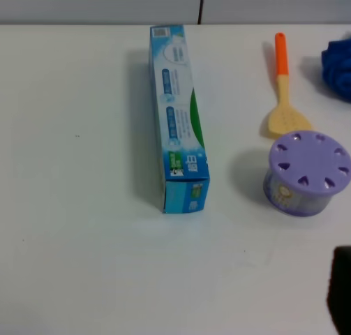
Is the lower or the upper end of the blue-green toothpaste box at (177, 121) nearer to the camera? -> lower
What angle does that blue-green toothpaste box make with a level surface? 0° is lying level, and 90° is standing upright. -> 1 deg
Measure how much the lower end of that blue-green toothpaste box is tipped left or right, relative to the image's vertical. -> right by 8 deg
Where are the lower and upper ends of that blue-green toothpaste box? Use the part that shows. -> (189, 212) and (164, 25)
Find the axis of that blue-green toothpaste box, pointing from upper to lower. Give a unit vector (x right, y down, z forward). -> [0.10, 0.81, -0.58]
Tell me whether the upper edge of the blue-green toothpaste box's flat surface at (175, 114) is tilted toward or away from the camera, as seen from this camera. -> away
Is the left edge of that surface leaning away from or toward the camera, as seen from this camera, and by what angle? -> toward by 5 deg
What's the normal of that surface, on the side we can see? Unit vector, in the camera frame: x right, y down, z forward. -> [0.06, -0.60, -0.80]
